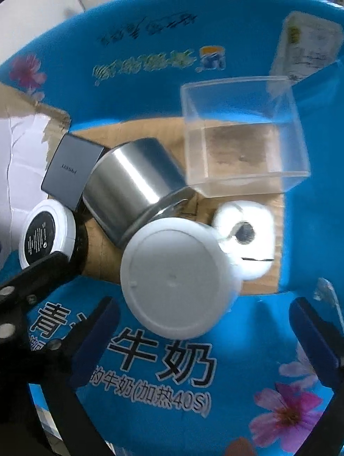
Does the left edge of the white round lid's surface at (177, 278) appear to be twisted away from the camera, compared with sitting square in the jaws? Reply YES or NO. YES
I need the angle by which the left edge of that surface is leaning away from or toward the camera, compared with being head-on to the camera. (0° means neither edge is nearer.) 24° away from the camera
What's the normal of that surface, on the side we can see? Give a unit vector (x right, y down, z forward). [-0.43, -0.05, -0.90]
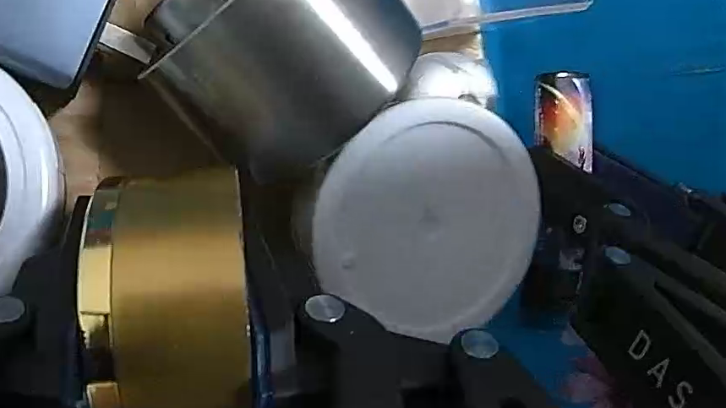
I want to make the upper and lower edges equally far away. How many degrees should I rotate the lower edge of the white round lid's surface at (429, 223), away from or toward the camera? turn it 11° toward the camera
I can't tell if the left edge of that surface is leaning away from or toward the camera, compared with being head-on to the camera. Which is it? toward the camera
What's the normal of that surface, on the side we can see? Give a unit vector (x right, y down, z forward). [0.32, 0.14, -0.94]
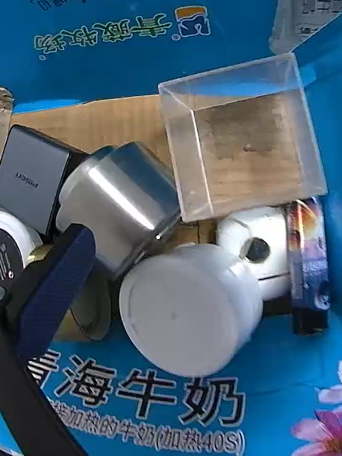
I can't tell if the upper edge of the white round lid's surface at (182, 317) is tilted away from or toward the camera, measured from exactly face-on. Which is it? toward the camera
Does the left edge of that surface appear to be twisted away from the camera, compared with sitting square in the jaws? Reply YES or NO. YES
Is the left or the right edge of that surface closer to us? the right edge
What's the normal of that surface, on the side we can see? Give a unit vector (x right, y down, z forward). [-0.42, 0.14, -0.90]
